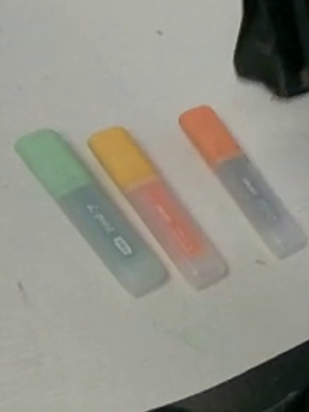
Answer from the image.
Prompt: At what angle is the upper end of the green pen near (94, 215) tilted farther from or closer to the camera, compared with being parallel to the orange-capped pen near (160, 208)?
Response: 0 degrees

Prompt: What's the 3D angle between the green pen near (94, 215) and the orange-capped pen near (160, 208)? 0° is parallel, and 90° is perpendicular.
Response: 3 degrees

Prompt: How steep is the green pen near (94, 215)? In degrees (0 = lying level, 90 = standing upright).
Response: 4 degrees

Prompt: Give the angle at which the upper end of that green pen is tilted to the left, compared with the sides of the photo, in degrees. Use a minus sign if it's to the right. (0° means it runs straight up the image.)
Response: 39

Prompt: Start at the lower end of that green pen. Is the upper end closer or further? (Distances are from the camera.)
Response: further

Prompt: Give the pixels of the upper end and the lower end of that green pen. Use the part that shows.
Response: (28, 134) and (154, 289)

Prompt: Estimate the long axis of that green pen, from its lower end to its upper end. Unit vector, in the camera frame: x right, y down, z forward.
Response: x=-0.54, y=-0.76, z=0.36

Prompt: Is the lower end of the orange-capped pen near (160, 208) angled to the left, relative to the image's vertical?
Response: no

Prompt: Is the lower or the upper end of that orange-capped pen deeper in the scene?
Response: the upper end

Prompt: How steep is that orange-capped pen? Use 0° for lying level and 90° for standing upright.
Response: 4 degrees

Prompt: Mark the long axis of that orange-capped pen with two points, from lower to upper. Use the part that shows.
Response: (212, 283) and (104, 129)

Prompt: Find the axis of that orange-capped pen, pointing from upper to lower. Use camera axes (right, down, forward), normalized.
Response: x=0.49, y=0.80, z=-0.36

